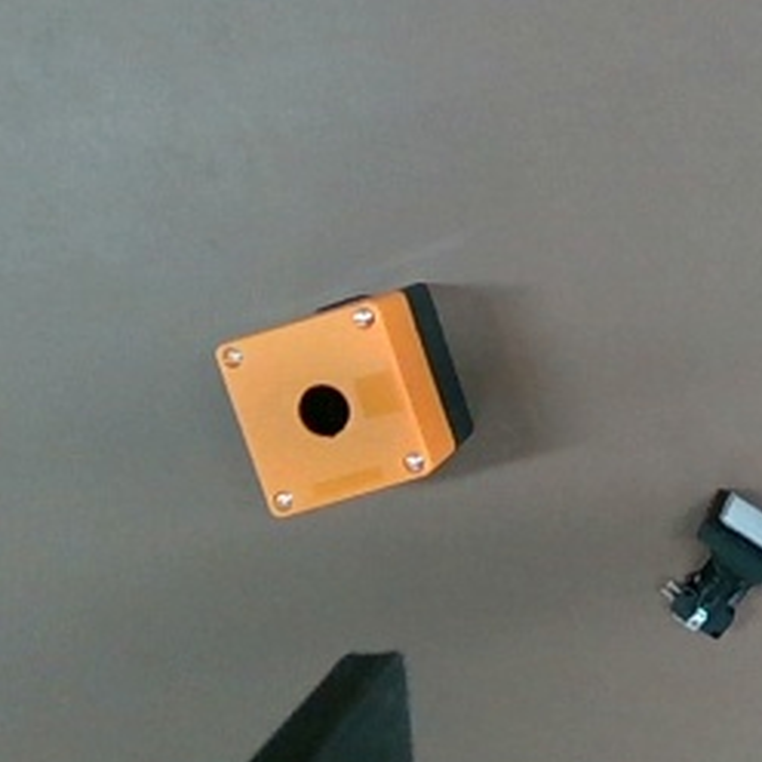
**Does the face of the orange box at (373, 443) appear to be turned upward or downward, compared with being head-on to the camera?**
Downward

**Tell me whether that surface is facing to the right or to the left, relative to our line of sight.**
To the left

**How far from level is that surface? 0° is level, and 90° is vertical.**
1 degree

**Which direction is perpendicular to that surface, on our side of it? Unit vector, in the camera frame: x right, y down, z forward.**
x=-0.34, y=0.20, z=-0.92

